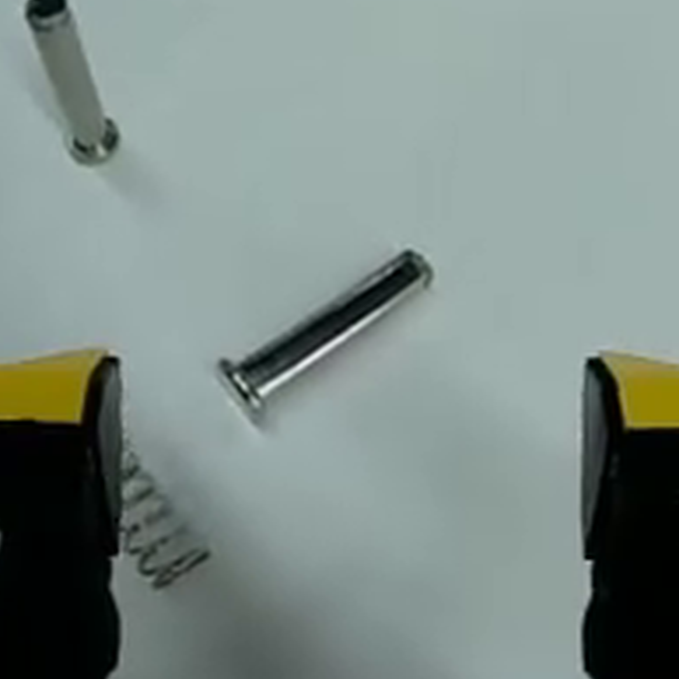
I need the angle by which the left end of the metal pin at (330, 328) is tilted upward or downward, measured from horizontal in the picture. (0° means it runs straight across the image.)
35 deg down
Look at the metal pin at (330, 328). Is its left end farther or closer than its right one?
Closer
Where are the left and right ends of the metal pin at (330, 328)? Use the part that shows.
(233, 394) and (424, 258)
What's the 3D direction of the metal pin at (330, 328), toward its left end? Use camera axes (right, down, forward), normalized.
(-0.79, 0.58, -0.20)
